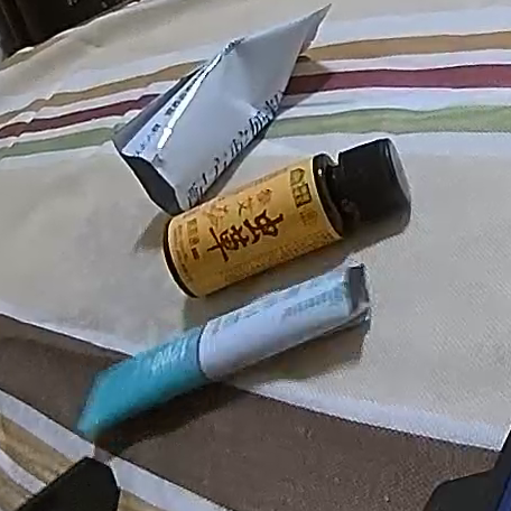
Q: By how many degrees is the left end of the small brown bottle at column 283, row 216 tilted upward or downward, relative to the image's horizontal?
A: 25 deg down
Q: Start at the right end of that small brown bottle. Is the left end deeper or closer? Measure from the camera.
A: deeper
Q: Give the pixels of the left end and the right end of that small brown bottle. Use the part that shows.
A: column 169, row 272 and column 401, row 165
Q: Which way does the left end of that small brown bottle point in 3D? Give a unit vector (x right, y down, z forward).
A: x=-0.87, y=0.38, z=0.31
